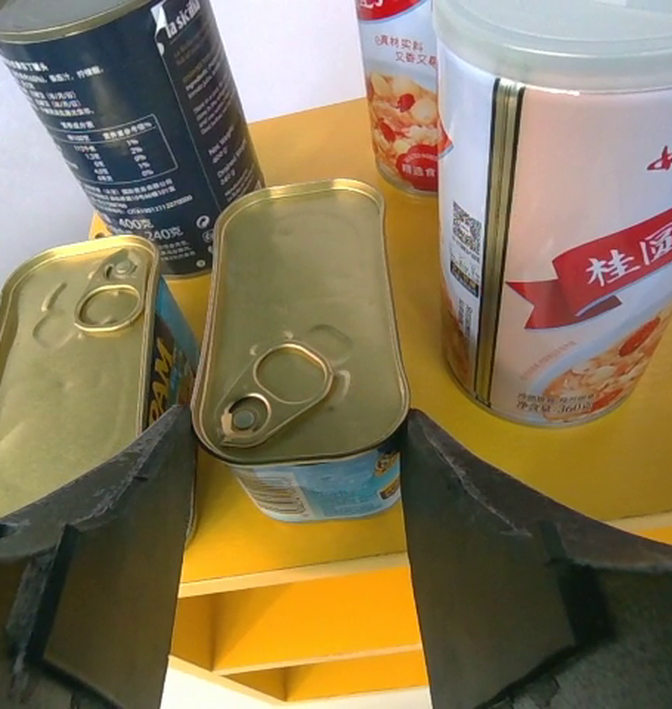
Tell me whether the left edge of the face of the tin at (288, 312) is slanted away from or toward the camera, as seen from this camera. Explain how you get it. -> Normal (right, down, forward): [-0.12, -0.56, -0.82]
Result: away
